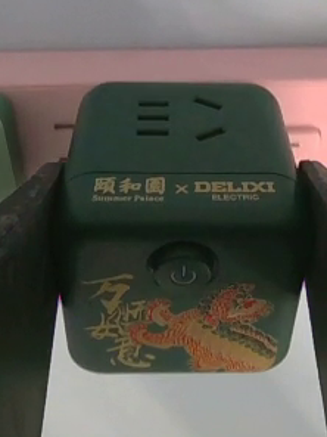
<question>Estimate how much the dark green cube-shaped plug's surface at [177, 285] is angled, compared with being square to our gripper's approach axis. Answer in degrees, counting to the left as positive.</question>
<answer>-3</answer>
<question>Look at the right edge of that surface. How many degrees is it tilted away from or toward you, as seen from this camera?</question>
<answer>away by 3°</answer>
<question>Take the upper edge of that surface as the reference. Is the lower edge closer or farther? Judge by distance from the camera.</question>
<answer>farther</answer>
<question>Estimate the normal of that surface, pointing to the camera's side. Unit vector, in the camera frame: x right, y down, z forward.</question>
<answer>x=0.01, y=0.64, z=-0.77</answer>
